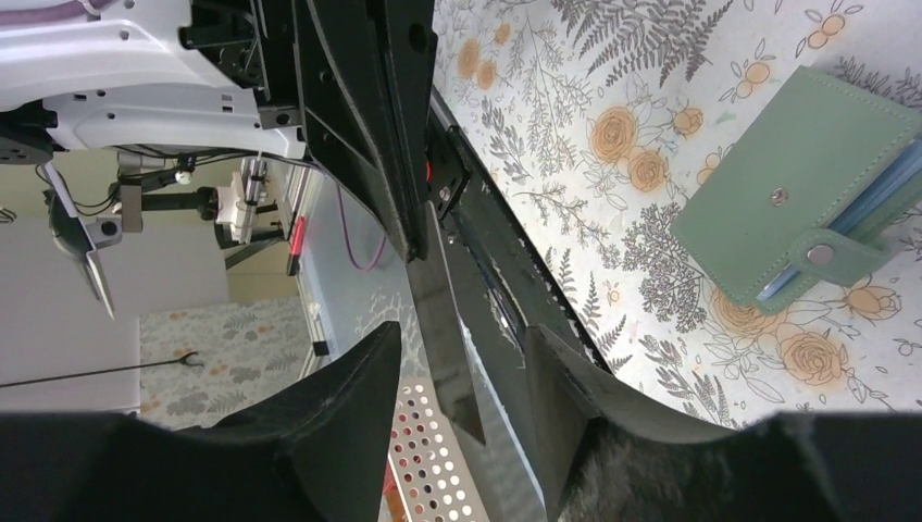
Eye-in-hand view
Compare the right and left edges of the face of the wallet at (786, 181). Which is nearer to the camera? The right edge
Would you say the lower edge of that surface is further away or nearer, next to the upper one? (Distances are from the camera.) Nearer
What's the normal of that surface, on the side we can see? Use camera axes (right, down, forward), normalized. [-0.91, -0.21, -0.35]
